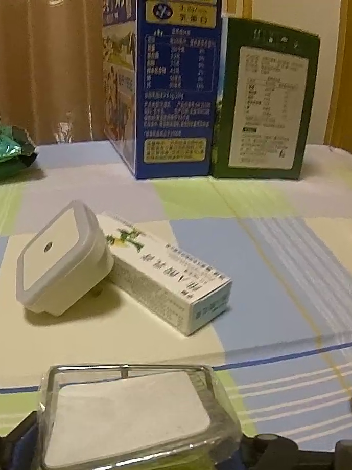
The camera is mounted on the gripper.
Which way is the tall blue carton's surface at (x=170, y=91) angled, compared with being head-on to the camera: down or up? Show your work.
Normal (right, down, forward): (0.31, 0.48, -0.82)
Result: Down
